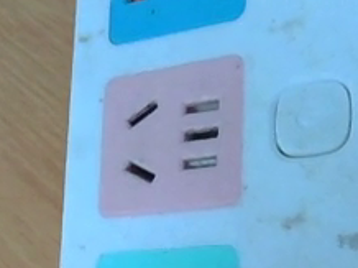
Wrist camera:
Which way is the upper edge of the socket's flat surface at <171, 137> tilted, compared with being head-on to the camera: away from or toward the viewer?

away

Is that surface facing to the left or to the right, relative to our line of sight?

left

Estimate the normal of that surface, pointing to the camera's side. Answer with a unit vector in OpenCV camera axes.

x=-0.39, y=-0.39, z=-0.84

